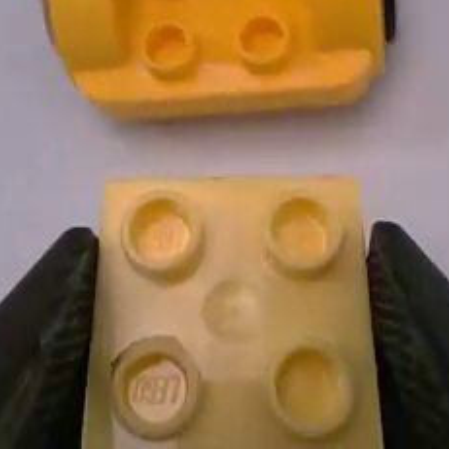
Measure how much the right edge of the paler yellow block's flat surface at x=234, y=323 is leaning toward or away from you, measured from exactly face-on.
2° toward
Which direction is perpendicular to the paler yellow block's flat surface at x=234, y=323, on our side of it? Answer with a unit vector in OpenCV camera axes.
x=-0.05, y=-0.25, z=-0.97
